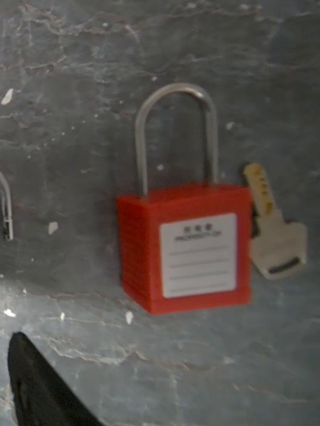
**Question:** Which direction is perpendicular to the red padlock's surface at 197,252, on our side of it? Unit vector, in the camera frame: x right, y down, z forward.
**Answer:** (0.57, 0.22, -0.79)

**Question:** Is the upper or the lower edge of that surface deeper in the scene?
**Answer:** Lower

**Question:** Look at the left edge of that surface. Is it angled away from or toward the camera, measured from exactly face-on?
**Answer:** Toward

